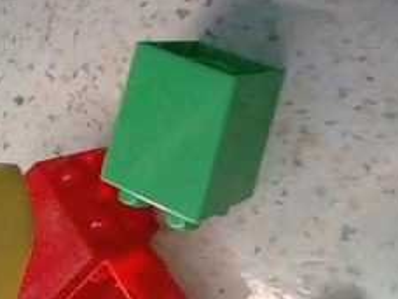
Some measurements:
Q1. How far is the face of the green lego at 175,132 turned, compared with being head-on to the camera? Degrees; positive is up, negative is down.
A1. -7

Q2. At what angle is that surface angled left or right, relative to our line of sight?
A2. left by 31°

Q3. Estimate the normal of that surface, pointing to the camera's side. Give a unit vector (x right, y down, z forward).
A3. x=-0.48, y=0.13, z=-0.86

